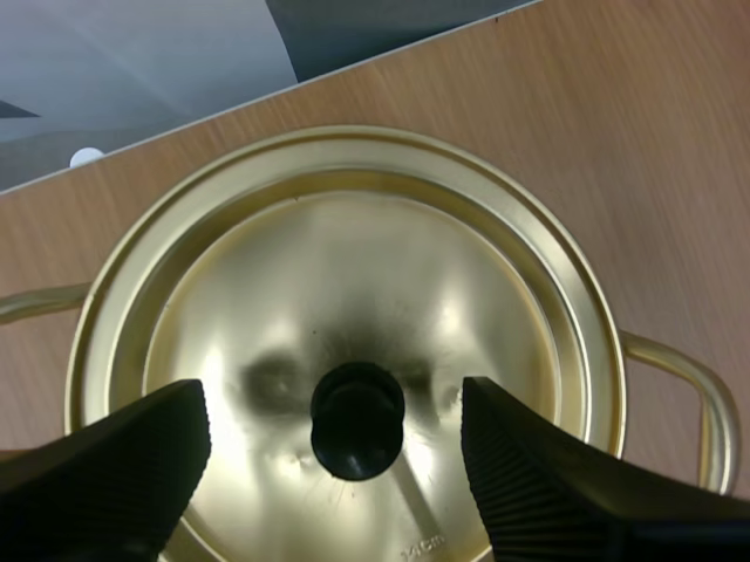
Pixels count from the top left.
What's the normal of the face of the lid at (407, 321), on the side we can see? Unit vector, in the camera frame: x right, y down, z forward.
x=0.00, y=0.01, z=-1.00
